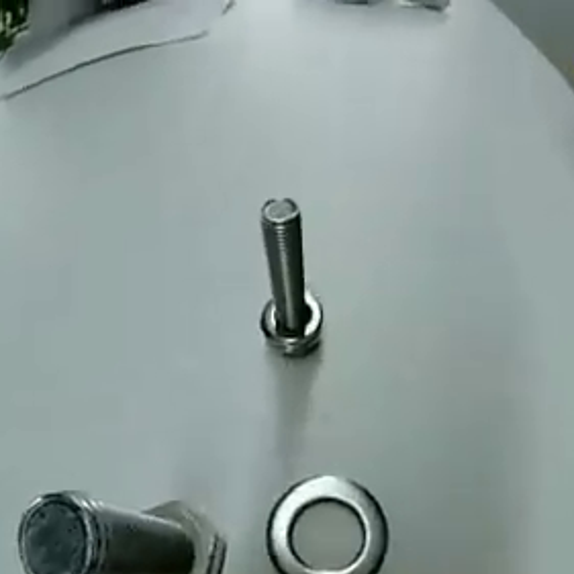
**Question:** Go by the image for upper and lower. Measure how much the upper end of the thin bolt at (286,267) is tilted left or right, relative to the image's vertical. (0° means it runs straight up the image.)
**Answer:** Left by 7 deg.

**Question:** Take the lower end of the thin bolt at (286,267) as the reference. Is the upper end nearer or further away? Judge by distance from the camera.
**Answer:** Nearer.

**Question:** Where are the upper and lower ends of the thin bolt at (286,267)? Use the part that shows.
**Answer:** (277,198) and (294,336)

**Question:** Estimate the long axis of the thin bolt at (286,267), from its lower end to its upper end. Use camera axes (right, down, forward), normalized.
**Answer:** (-0.08, -0.61, -0.79)

